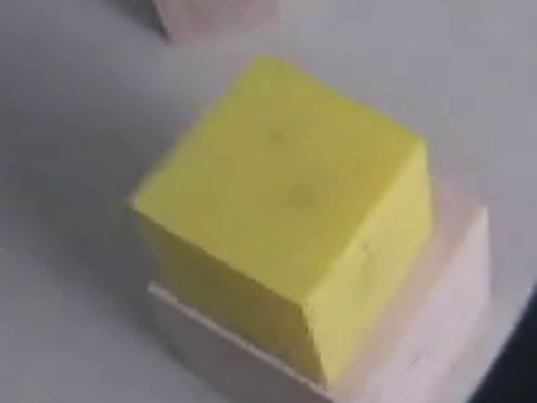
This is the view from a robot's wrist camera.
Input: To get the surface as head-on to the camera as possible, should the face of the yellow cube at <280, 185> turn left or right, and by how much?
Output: Turn it 11 deg right
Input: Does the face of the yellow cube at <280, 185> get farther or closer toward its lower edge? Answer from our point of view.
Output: Closer
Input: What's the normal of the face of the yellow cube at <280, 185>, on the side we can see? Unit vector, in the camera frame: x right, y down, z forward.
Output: x=-0.17, y=-0.41, z=-0.89
